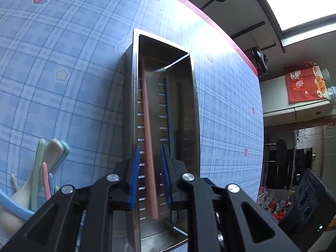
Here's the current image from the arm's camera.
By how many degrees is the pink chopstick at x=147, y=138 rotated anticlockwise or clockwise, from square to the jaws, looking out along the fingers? anticlockwise by 5°
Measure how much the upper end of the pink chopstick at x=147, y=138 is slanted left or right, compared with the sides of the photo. left by 4°
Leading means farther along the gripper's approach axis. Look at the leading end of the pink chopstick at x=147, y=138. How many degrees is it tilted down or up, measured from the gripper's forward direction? up by 66°
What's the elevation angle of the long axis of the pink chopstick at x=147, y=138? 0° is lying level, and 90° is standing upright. 1°
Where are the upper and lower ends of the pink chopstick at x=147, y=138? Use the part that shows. x=142, y=57 and x=153, y=219
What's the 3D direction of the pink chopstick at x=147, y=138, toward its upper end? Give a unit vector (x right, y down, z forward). [-0.08, -0.99, 0.06]
